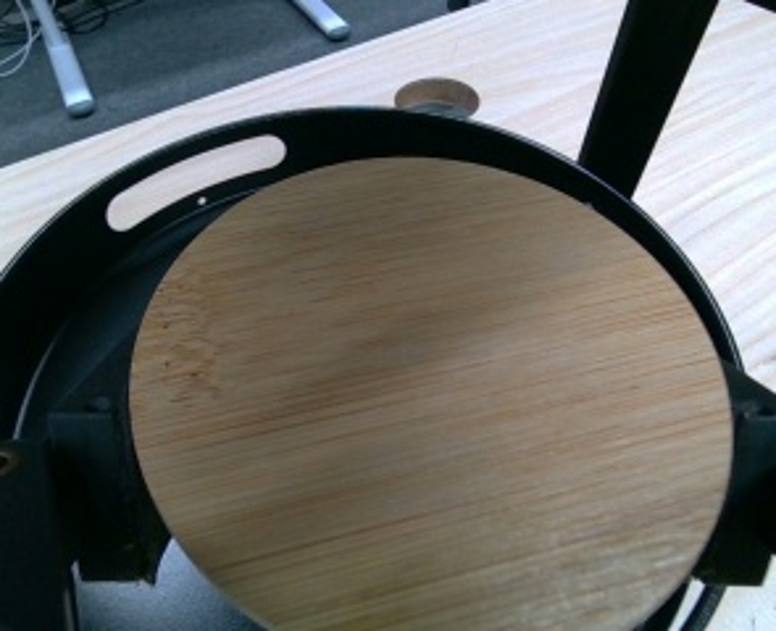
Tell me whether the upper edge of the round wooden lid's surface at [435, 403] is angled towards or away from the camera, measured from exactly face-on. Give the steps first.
Normal (right, down, forward): (0.06, -0.50, -0.86)
Result: Away from the camera.
